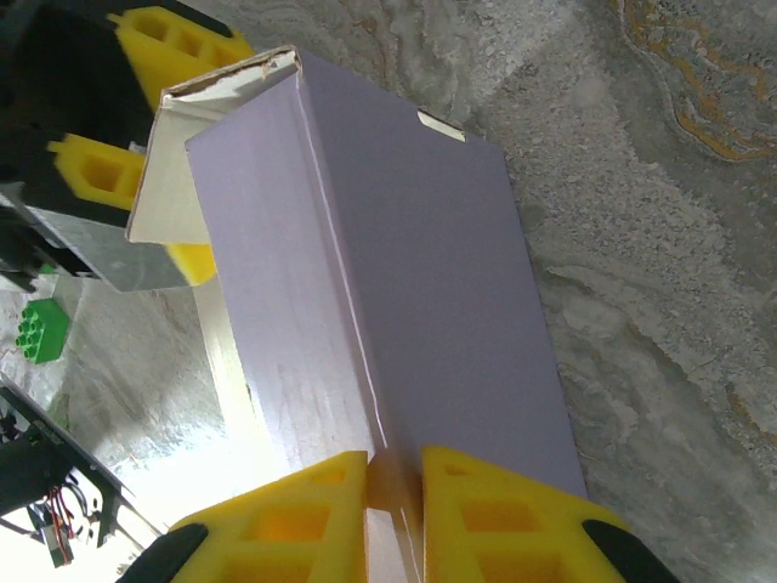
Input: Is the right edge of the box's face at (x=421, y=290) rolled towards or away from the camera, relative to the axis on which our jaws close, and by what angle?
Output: 57 deg away
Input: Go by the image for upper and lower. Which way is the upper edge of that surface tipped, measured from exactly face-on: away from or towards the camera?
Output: away
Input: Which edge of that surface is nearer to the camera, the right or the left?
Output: left
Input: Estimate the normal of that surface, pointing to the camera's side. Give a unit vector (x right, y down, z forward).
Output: (0.83, -0.21, -0.52)
